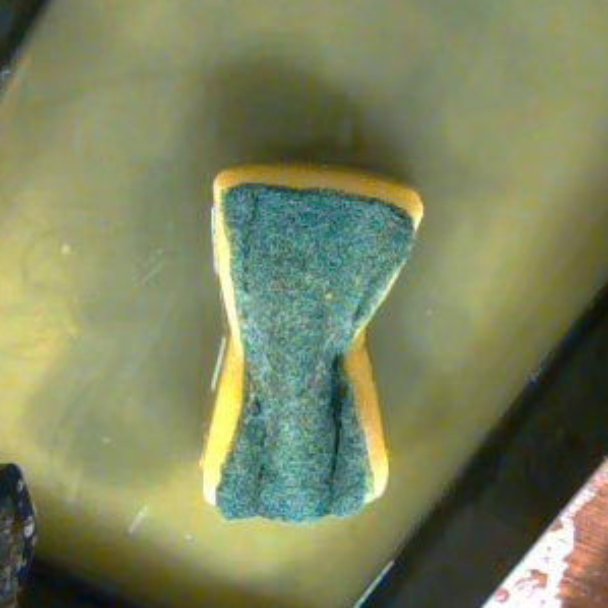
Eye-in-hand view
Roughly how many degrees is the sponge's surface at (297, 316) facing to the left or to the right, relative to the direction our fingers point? 3 degrees to the right
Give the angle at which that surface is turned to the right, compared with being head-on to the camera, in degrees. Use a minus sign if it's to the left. -2
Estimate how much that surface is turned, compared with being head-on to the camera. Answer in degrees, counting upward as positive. -20
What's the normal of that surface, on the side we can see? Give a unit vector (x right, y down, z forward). [-0.02, 0.32, -0.95]
